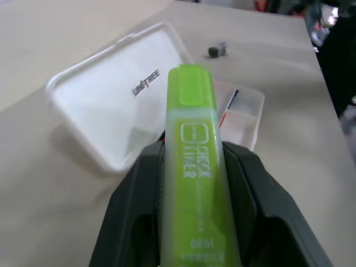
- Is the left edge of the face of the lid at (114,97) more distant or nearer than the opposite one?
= nearer
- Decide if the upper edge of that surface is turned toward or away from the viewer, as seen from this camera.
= away
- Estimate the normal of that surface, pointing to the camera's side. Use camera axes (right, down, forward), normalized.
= (0.80, -0.23, -0.55)
